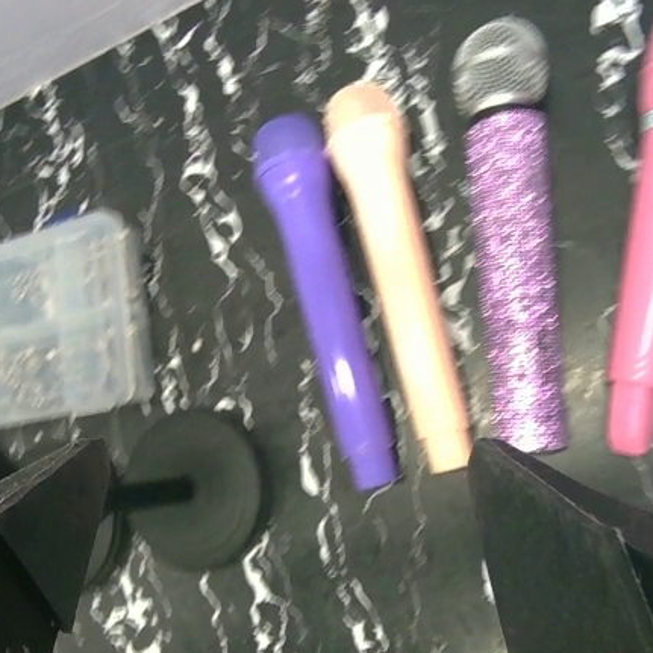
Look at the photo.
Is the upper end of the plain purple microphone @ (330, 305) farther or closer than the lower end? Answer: Farther
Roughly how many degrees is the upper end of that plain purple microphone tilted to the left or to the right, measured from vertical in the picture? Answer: Left by 14 deg
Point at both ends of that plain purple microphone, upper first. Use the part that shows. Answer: (281, 115) and (377, 488)
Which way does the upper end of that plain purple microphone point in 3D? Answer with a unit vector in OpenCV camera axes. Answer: [-0.24, -0.96, 0.16]
